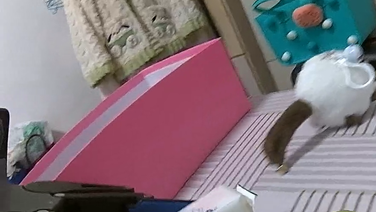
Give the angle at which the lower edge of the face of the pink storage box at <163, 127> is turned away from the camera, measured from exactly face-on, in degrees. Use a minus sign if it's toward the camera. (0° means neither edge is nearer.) -7
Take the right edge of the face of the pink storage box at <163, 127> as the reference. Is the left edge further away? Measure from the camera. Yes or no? no
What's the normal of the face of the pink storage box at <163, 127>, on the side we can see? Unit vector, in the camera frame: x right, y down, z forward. x=0.62, y=-0.13, z=-0.77
